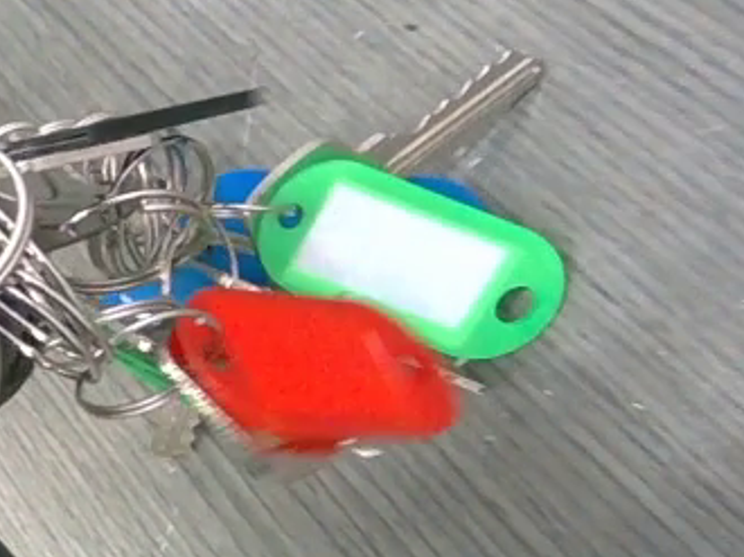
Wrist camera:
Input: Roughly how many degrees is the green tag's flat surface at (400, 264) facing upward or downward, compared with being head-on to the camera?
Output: Up by 2 deg.
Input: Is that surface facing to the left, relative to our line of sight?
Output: Yes.
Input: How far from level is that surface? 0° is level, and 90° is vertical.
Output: 7 deg.
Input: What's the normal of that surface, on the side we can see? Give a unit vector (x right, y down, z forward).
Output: x=-0.23, y=-0.03, z=-0.97
